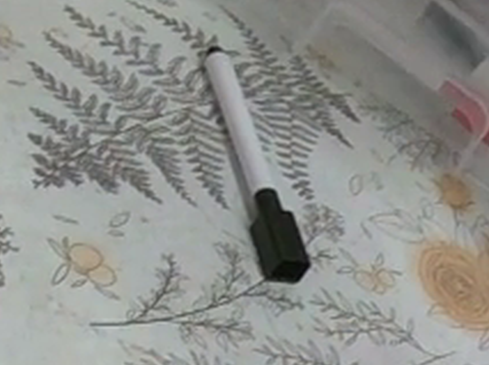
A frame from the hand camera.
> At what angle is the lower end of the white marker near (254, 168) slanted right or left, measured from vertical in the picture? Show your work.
Ends: lower (293, 281); upper (212, 46)
Result: 19 degrees right.
